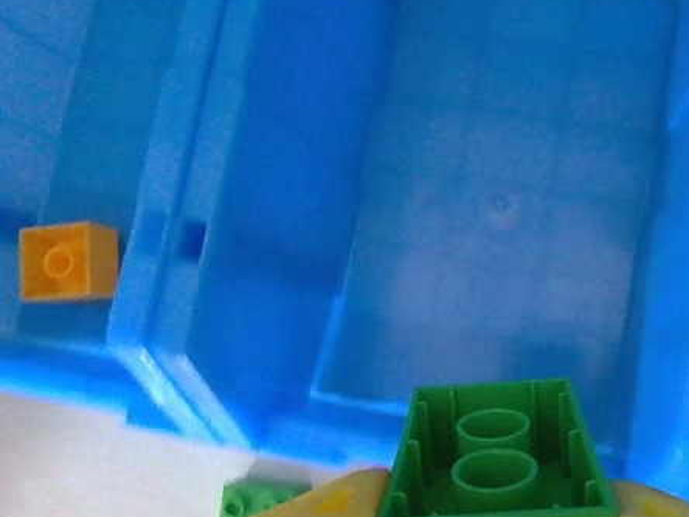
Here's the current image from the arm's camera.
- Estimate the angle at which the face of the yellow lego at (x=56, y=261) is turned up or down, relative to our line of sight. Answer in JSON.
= {"direction": "up", "degrees": 6}
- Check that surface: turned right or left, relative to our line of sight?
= left
